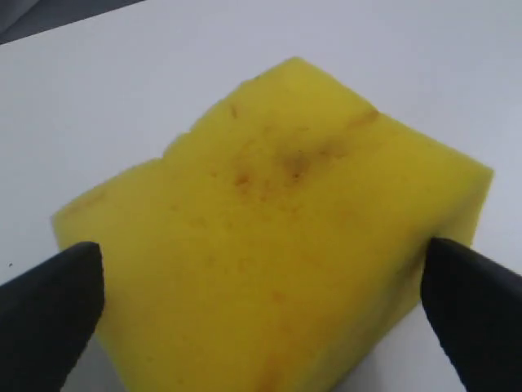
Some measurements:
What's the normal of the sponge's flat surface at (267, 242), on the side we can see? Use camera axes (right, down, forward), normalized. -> [-0.21, -0.53, -0.82]
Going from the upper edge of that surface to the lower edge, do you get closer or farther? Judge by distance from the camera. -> Closer.
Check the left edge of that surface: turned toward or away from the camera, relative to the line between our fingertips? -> Away.
